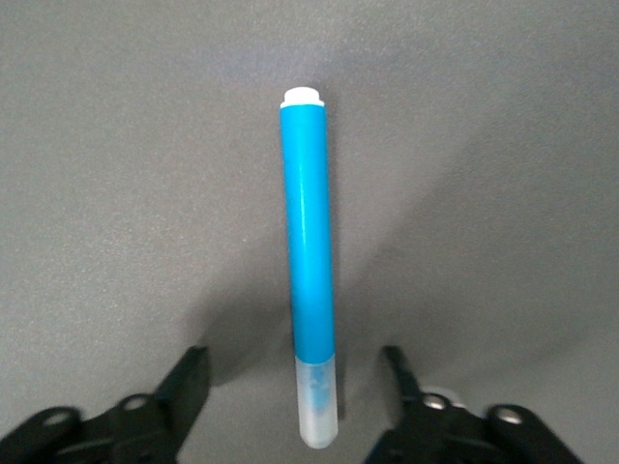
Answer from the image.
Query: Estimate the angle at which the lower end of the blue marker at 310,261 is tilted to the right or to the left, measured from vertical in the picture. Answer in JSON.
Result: {"direction": "right", "degrees": 3}
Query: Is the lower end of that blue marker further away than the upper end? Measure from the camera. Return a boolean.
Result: true
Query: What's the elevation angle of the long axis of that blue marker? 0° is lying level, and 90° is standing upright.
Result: 1 degree
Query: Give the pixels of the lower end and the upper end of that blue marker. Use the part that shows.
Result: 319,448 and 301,87
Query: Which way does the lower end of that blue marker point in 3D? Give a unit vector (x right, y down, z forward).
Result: (0.05, 0.98, 0.19)
